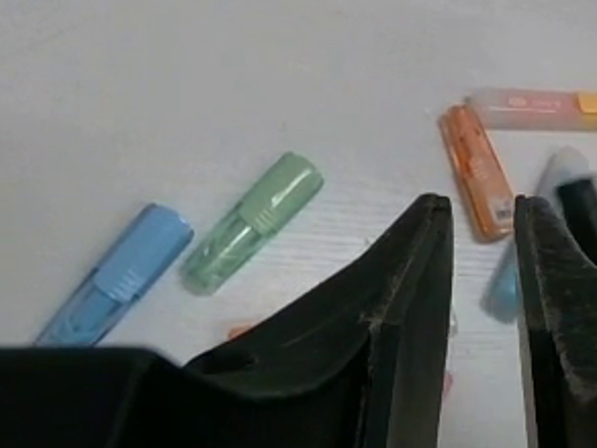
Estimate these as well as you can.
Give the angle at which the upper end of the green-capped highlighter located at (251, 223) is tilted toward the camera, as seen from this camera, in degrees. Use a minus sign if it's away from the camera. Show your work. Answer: Ends: upper (310, 162); lower (189, 288)
Axis, lower to upper (right, down, forward): (0.63, -0.70, 0.34)
Result: -18
